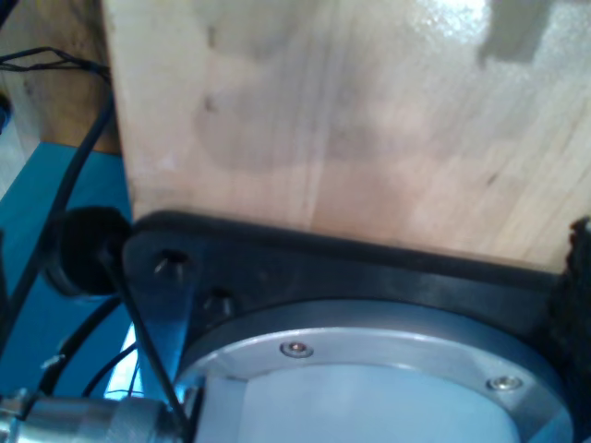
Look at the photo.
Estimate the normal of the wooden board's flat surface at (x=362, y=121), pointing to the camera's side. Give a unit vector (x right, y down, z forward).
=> x=-0.10, y=0.71, z=-0.70
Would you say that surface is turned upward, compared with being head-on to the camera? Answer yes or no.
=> No.
